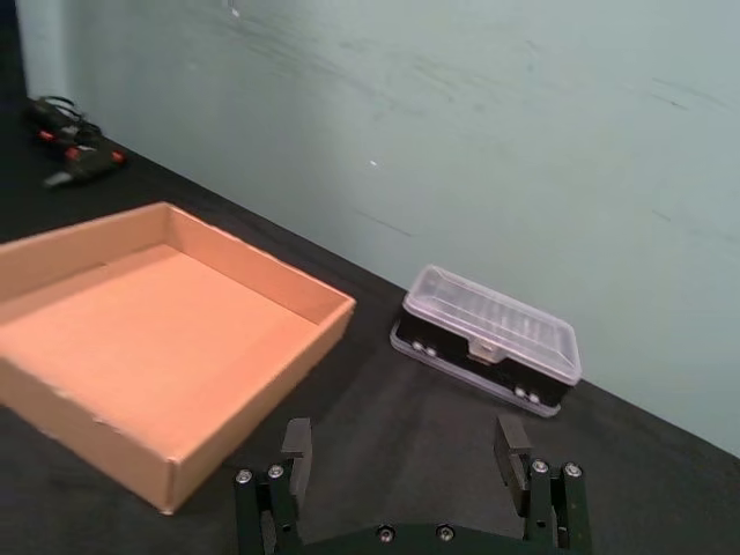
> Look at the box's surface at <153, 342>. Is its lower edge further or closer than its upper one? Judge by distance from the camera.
Closer.
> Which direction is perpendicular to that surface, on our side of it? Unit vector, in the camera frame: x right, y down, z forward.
(0.31, -0.83, -0.47)
